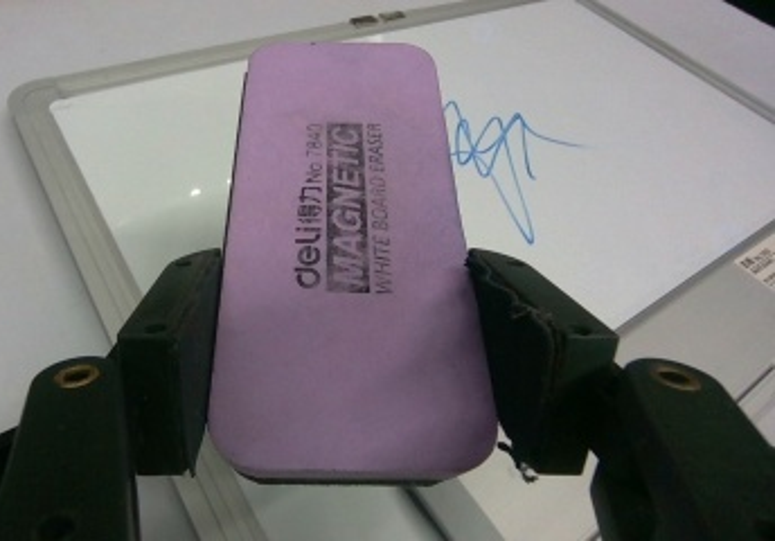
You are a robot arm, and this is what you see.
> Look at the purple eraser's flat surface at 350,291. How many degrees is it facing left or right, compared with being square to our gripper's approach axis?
right by 1°
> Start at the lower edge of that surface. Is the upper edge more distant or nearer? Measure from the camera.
more distant
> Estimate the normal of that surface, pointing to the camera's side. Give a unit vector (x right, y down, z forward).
(0.18, -0.43, -0.88)
